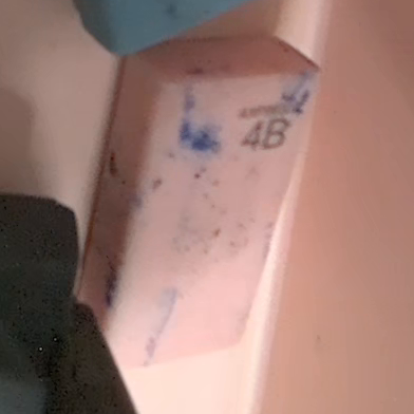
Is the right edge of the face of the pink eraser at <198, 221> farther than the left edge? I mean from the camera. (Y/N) Y
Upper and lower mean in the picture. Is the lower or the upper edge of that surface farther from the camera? lower
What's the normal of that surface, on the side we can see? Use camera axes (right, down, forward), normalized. (0.49, 0.62, -0.61)
